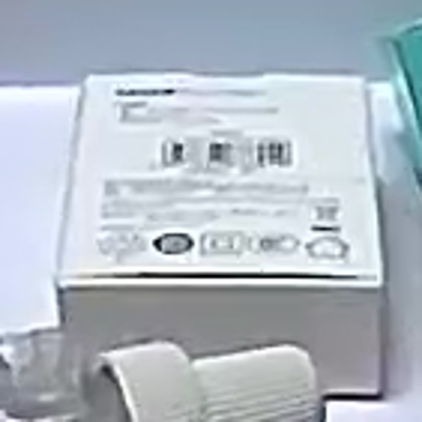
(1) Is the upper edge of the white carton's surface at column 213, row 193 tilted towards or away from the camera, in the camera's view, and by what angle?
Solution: 59 degrees away from the camera
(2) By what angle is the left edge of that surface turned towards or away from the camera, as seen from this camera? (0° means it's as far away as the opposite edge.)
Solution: 3 degrees away from the camera
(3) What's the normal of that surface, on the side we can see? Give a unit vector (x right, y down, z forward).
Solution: (-0.02, -0.85, -0.53)
